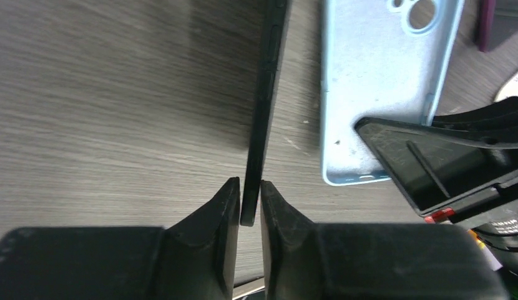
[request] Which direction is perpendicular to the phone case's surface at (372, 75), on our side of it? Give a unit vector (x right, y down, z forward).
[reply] (0.19, 0.52, -0.83)
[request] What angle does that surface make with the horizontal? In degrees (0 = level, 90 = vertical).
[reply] 15 degrees.
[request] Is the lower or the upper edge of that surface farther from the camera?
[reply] Lower.
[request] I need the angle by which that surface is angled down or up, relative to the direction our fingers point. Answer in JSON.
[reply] {"direction": "up", "degrees": 18}
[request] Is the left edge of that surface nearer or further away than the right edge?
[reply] Nearer.
